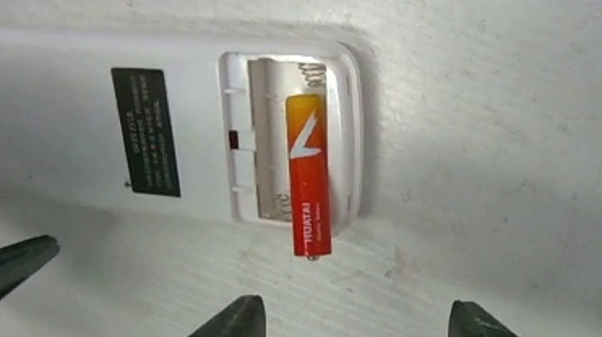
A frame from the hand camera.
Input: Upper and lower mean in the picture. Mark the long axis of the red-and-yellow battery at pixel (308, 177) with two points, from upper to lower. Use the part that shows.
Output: (304, 94) and (312, 258)
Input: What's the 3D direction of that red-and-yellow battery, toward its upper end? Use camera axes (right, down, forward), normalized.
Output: (-0.05, -1.00, -0.02)
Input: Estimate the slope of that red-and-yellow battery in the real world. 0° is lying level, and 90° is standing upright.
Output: 15°.
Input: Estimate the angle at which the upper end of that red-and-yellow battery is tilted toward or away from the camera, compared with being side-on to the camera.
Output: Toward the camera by 2°.
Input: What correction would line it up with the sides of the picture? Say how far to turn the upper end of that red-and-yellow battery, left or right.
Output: Turn it right by 3°.
